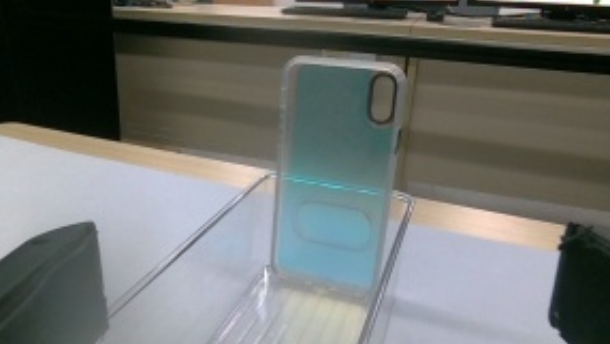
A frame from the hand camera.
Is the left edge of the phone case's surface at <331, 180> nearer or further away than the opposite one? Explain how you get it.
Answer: Normal (right, down, forward): (-0.26, 0.31, -0.91)
Result: Further away.
